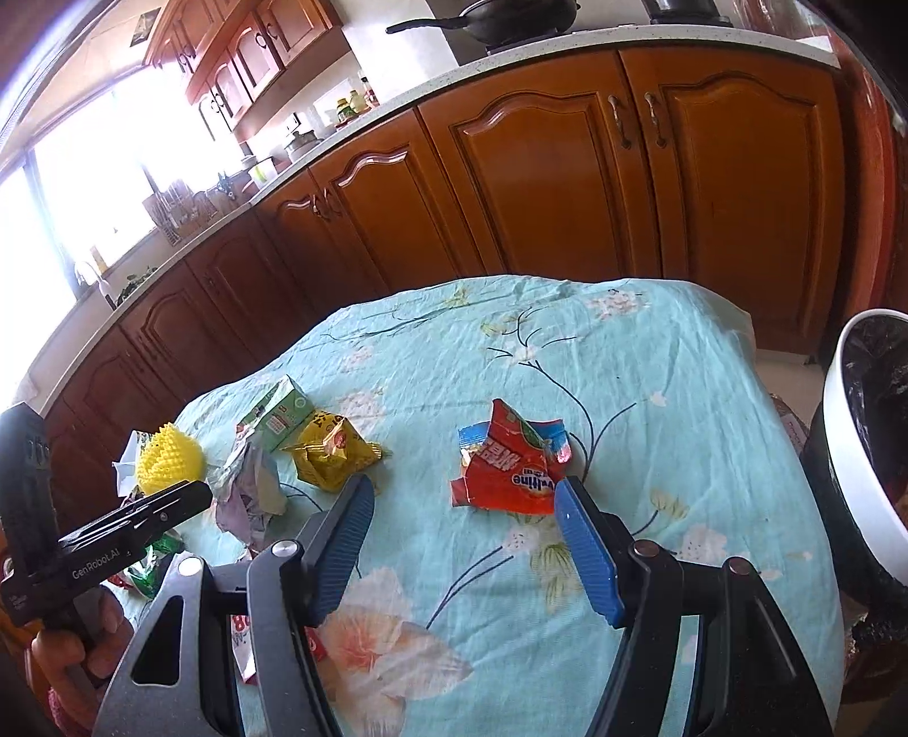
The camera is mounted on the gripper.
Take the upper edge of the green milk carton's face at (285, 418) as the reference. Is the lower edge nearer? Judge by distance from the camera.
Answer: no
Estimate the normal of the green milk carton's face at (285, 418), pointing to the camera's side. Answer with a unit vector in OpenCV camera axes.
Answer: (0.54, 0.32, -0.78)
